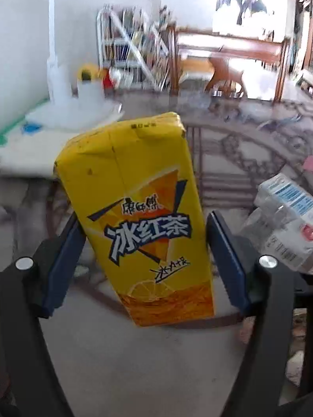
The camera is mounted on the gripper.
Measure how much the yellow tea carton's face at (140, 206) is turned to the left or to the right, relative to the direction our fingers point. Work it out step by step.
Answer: Normal (right, down, forward): x=0.10, y=0.48, z=-0.87
Fingers: x=-0.05, y=-0.47, z=0.88
Result: right by 3°
